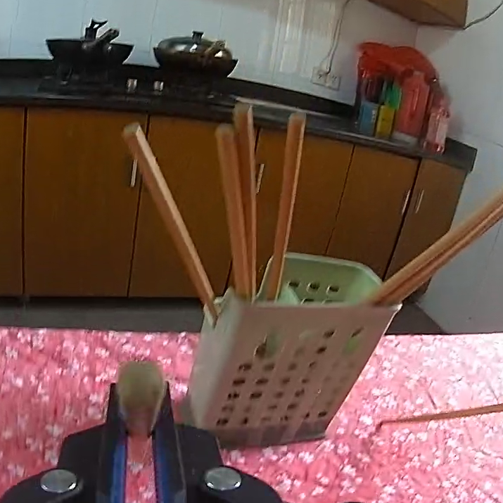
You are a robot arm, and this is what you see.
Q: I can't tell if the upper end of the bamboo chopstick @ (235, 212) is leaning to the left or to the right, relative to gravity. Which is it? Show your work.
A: Ends: upper (224, 124); lower (242, 299)
Axis, lower to upper (right, down, forward): x=-0.03, y=-0.69, z=-0.72
Up: x=0.24, y=-0.90, z=-0.38
Result: To the left.
